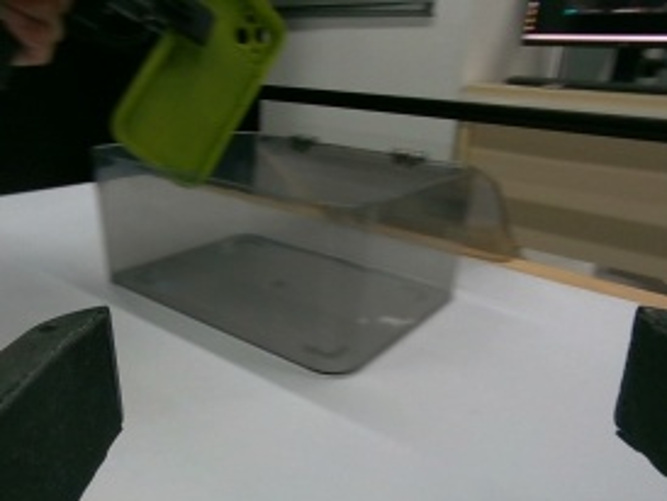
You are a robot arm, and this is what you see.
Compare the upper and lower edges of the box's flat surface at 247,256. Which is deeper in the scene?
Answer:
Lower.
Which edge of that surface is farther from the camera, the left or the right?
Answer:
Left.
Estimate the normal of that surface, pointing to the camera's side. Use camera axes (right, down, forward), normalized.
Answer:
(-0.55, 0.25, -0.79)
